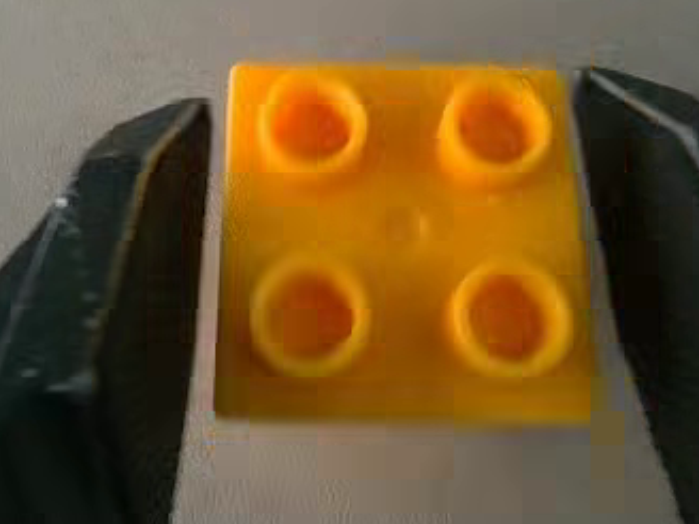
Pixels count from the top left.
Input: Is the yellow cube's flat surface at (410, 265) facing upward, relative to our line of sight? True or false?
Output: true
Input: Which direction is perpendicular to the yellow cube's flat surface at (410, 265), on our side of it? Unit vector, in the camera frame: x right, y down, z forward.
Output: x=-0.04, y=-0.19, z=-0.98
